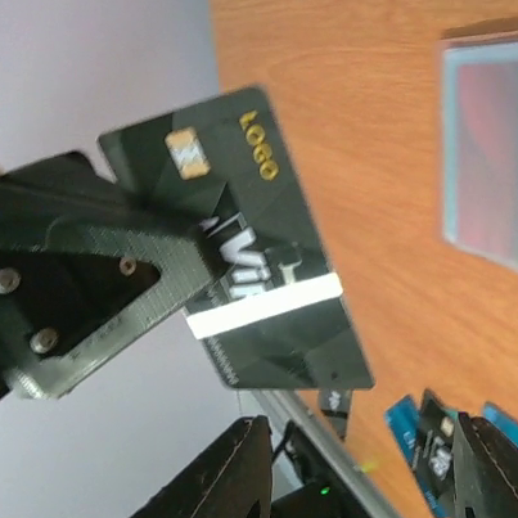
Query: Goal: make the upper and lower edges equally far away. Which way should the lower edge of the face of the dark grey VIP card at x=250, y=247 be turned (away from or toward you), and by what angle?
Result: turn it 28° toward me
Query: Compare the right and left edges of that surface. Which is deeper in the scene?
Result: the left edge
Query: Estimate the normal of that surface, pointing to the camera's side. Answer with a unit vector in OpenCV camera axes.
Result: (-0.43, 0.43, -0.79)
